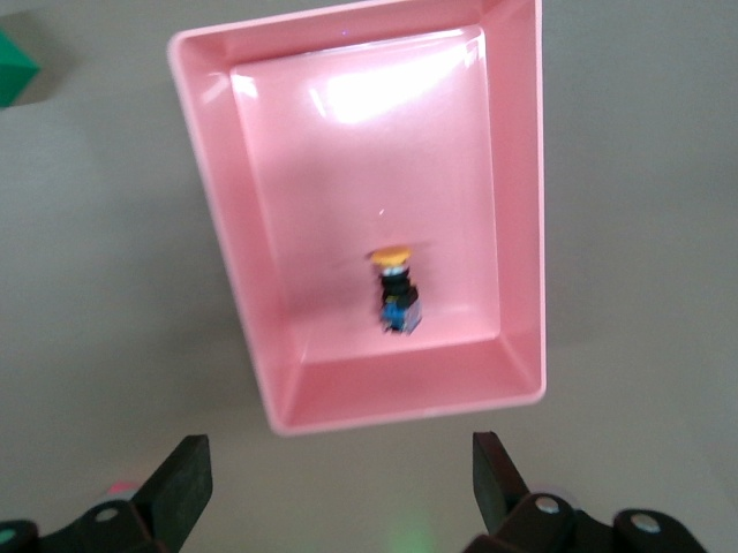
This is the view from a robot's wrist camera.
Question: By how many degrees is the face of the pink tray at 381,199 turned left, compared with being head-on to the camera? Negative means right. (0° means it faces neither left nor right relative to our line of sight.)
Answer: -2

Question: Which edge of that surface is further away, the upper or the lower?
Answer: Lower

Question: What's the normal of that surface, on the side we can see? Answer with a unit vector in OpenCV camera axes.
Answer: x=0.00, y=0.36, z=-0.93

